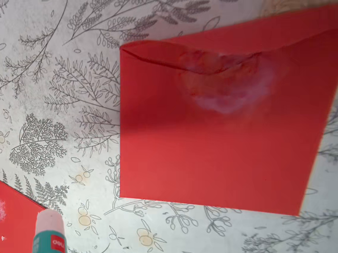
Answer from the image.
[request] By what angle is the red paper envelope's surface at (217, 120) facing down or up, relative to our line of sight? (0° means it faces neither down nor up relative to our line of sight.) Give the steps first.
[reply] Normal (right, down, forward): (0.02, 0.14, -0.99)
Result: 8 degrees down
